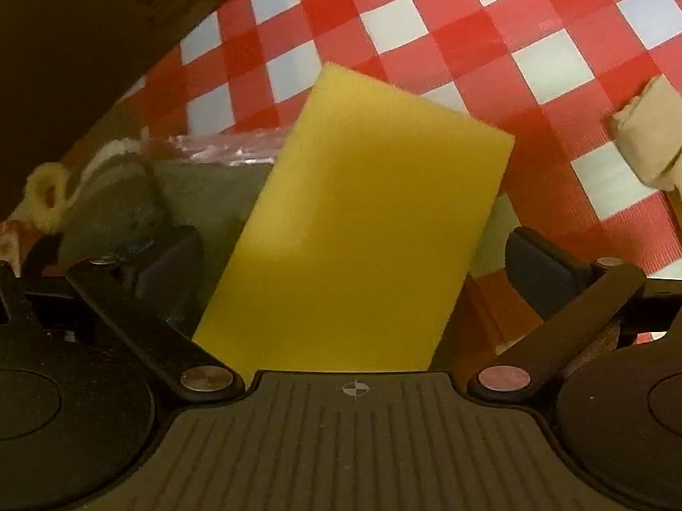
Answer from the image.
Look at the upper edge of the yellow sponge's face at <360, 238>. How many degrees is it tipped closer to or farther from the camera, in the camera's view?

5° farther from the camera

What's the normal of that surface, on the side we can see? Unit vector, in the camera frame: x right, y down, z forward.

[-0.02, -0.05, -1.00]

